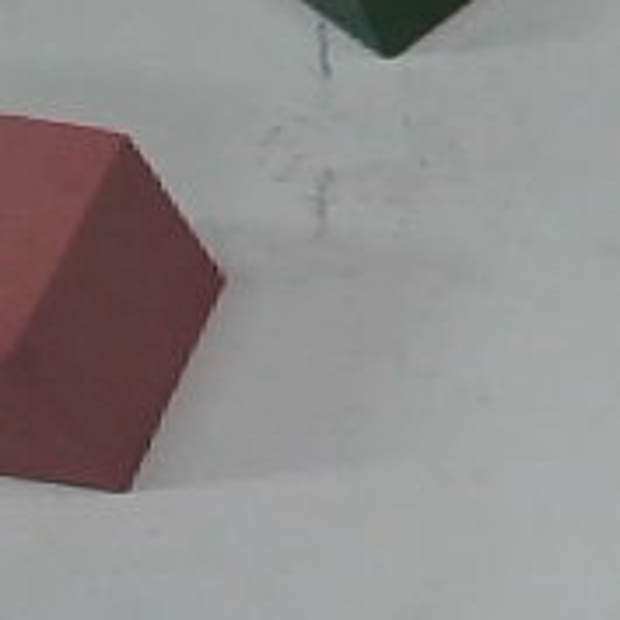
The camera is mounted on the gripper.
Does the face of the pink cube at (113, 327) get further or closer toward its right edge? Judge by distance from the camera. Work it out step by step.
Normal (right, down, forward): (0.89, 0.13, -0.43)
Result: Further

